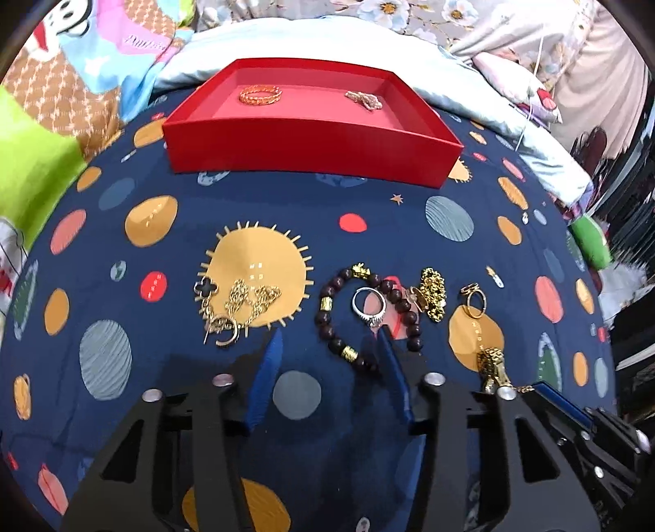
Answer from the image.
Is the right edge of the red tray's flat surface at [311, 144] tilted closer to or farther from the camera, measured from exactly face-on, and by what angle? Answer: 0°
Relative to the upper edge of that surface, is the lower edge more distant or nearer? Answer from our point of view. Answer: More distant
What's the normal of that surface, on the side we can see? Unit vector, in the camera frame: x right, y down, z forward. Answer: [0.04, 0.87, -0.49]
